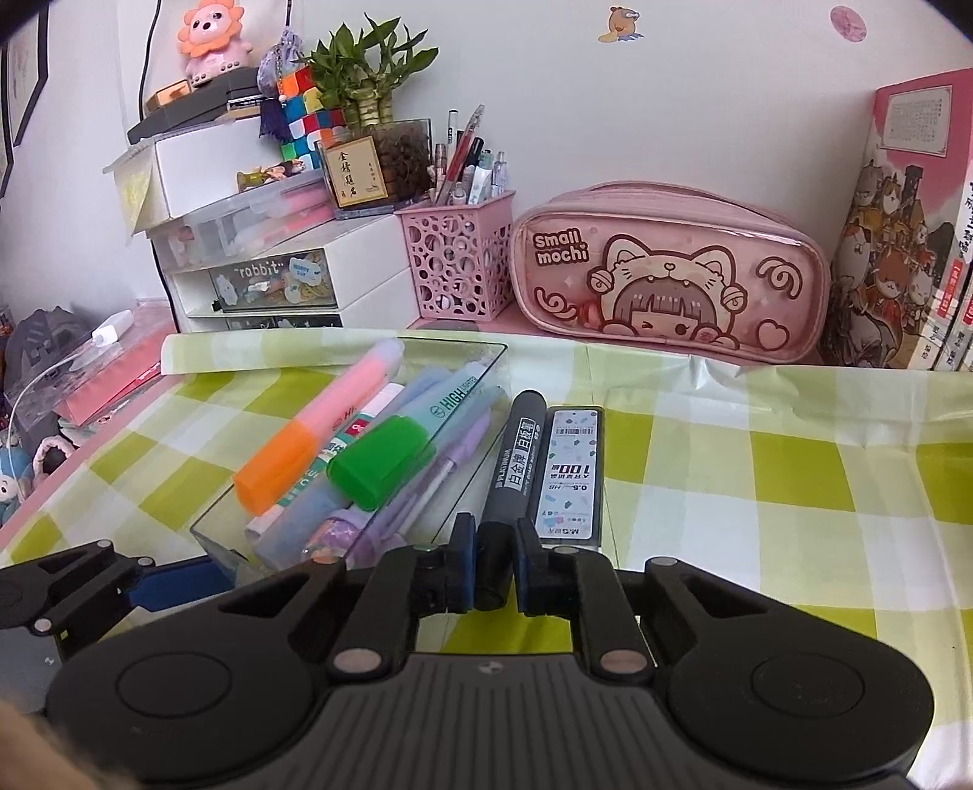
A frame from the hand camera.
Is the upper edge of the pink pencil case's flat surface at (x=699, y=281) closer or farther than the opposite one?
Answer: Closer
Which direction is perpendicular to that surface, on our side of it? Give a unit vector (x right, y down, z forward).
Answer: [-0.33, 0.49, -0.81]
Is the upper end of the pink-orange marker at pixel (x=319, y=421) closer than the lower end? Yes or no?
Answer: No
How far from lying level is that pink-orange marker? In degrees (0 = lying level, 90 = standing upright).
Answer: 1 degree
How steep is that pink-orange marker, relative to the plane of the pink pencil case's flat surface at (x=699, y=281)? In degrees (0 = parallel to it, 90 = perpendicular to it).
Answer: 86 degrees
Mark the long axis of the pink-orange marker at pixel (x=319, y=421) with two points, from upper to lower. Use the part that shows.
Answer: (x=402, y=341) and (x=241, y=504)
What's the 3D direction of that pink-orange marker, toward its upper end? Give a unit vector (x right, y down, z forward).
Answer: [0.36, -0.54, 0.76]
